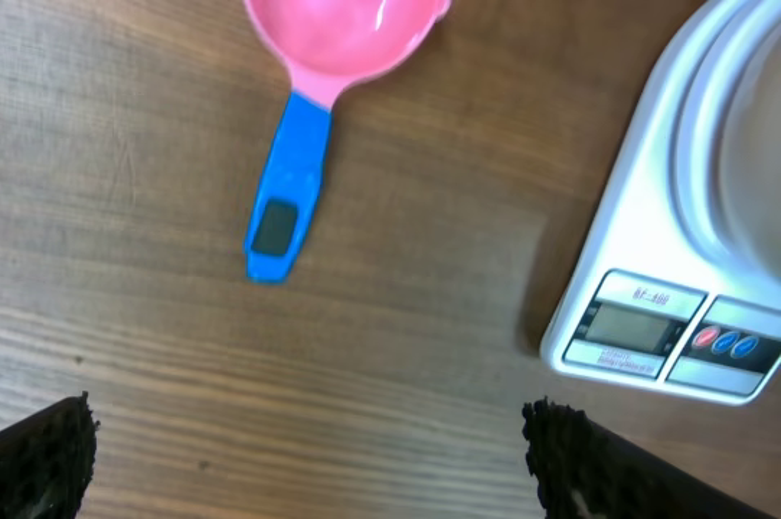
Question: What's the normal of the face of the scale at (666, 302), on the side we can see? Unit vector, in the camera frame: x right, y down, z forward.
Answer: (0.29, 0.34, -0.89)

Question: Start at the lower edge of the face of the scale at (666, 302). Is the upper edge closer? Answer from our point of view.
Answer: yes

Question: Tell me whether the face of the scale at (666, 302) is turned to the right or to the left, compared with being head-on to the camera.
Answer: right

